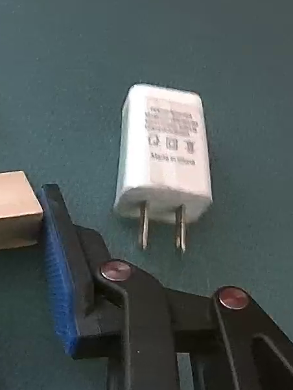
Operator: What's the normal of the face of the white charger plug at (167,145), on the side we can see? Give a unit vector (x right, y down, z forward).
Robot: (0.31, -0.45, -0.84)
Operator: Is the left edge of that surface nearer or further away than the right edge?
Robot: Nearer
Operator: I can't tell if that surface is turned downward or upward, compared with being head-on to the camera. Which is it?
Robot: Up
